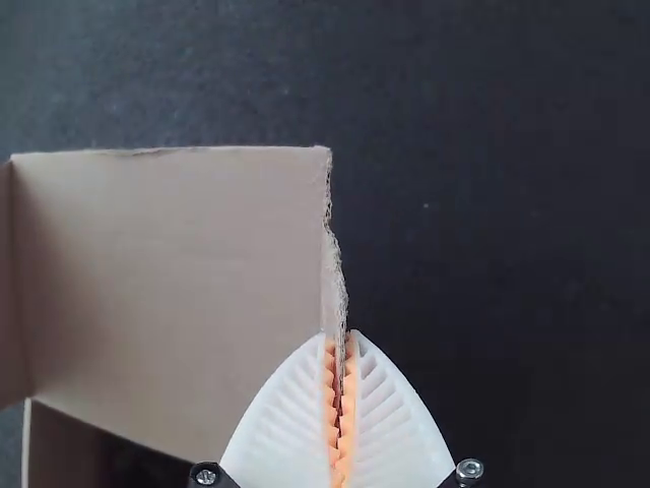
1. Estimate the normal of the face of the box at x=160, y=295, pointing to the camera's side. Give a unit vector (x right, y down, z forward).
[-0.30, 0.06, -0.95]
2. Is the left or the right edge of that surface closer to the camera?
right
